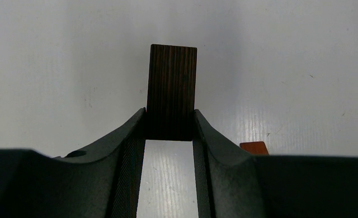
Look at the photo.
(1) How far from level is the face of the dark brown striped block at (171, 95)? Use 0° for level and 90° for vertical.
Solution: 5 degrees
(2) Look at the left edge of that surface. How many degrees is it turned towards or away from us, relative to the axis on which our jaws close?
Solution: 4 degrees towards us
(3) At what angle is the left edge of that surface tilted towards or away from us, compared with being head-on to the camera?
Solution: 2 degrees towards us
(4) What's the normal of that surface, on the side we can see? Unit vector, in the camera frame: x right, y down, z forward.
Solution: x=0.06, y=0.04, z=-1.00
